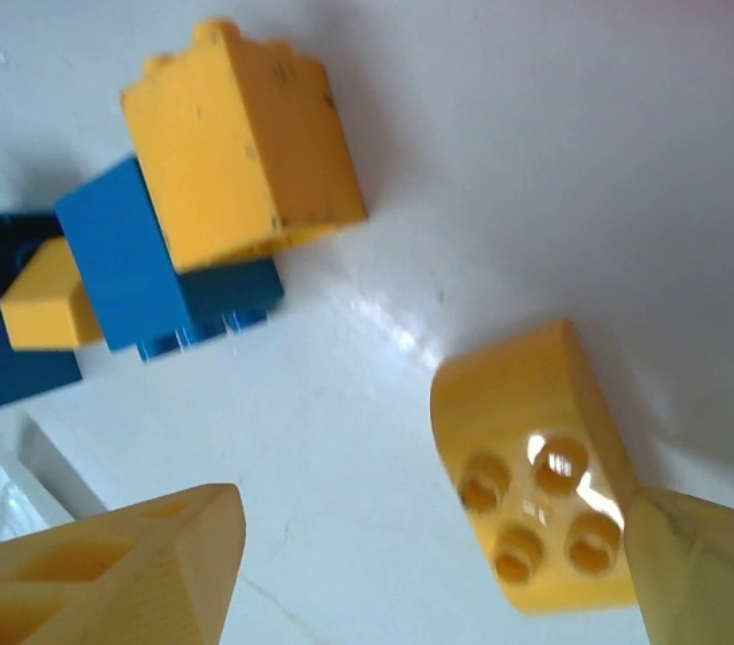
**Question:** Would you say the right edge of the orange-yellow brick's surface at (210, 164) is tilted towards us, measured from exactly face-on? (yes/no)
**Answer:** Yes

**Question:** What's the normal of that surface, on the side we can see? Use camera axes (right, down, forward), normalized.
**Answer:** (-0.50, 0.22, -0.84)

